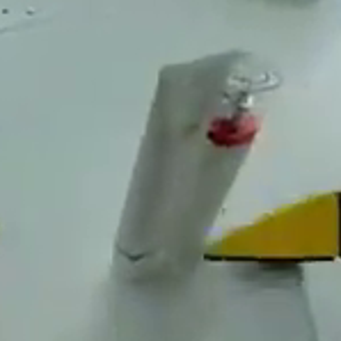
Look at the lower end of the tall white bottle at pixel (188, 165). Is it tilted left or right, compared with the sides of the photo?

left

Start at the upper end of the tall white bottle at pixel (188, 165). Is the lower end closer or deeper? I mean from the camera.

deeper

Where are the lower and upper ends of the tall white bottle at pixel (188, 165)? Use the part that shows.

(149, 285) and (230, 46)

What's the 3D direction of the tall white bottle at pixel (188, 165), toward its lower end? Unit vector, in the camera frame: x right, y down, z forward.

(-0.23, 0.74, 0.63)

